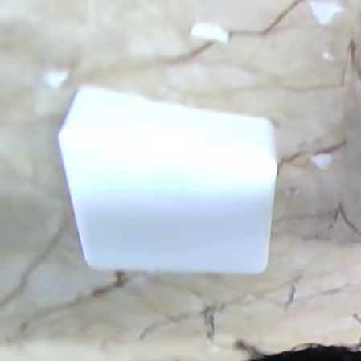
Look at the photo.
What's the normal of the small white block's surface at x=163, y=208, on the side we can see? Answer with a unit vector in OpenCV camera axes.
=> [-0.08, 0.56, -0.83]
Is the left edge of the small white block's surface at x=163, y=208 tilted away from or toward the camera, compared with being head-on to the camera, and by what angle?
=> 7° away
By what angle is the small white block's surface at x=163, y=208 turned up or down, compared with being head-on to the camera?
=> 37° down
